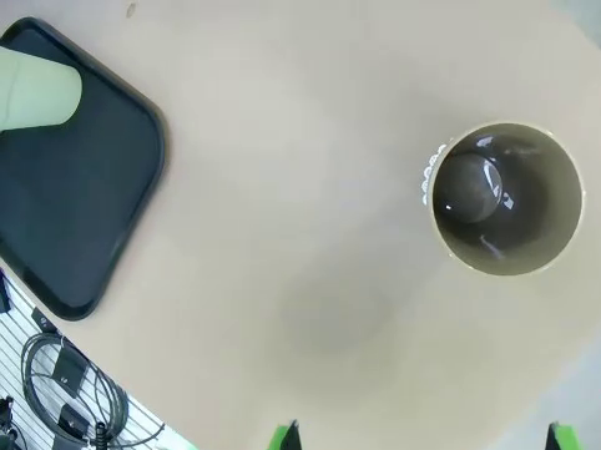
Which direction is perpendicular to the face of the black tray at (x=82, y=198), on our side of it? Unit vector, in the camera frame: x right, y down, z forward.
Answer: x=-0.23, y=0.13, z=-0.96
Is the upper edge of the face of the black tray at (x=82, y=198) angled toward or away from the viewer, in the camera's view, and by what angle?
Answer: Toward by 7 degrees
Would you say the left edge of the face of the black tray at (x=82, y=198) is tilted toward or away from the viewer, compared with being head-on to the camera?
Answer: Away
